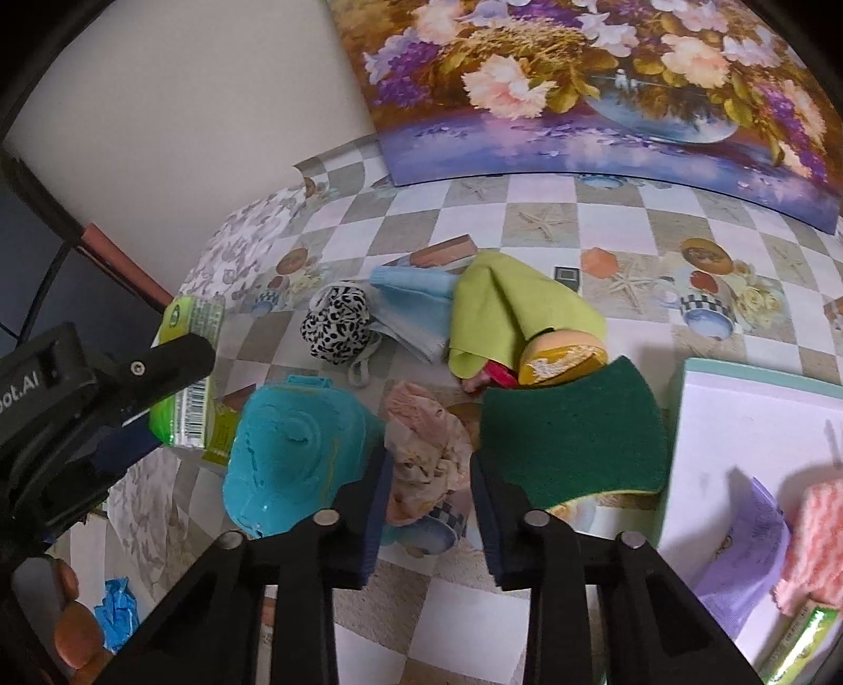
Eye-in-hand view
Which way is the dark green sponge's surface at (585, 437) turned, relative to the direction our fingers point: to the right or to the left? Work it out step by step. Normal (right, down, forward): x=-0.37, y=-0.44, z=-0.82
Fingers: x=0.01, y=-0.17, z=0.99
Result: Left.
